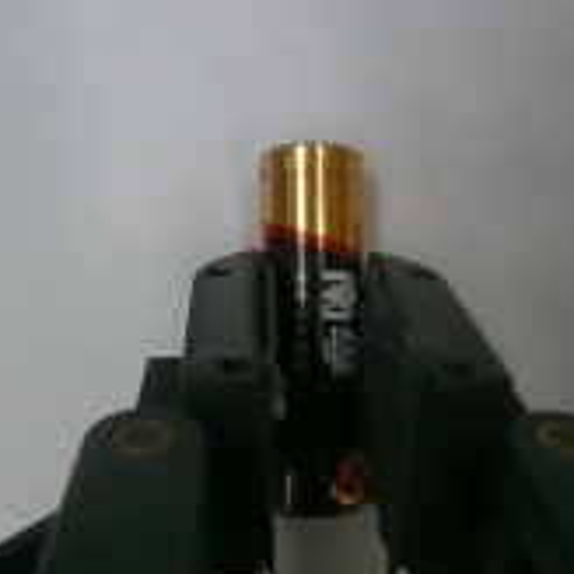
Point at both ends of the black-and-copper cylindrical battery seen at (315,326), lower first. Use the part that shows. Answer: (315,513) and (315,144)
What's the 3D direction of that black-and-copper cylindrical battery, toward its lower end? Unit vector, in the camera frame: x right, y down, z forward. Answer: [0.00, 1.00, -0.03]
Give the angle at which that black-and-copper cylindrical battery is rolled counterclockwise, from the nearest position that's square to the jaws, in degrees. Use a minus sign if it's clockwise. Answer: 0
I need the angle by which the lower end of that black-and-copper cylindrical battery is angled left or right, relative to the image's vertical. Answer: 0 degrees
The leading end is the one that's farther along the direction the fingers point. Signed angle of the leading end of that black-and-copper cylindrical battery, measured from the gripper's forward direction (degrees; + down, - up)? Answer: -70
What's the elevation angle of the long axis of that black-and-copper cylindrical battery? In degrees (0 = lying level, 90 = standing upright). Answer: 3 degrees
